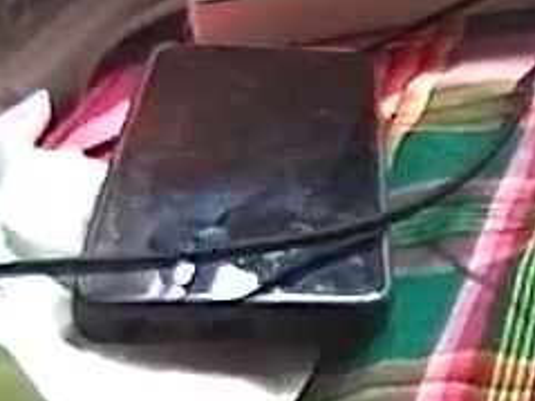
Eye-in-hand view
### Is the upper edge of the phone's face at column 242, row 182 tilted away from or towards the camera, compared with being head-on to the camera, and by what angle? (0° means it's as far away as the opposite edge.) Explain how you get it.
Normal (right, down, forward): x=0.05, y=-0.90, z=-0.44
Result: 65 degrees away.

